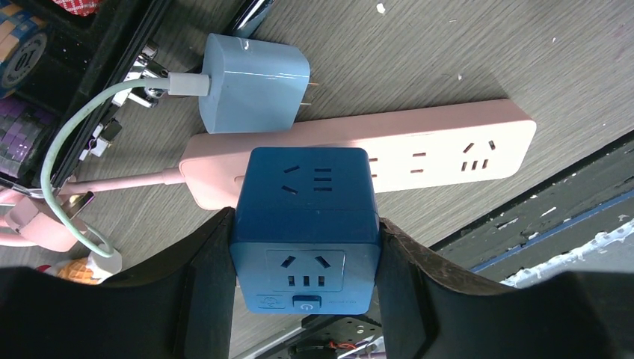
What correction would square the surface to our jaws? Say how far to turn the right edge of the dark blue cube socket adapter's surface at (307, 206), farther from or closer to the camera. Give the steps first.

Normal (right, down, forward): [0.00, -0.70, -0.71]
Line between the fingertips: [1.00, 0.00, 0.01]
Result: turn it farther from the camera by 1°

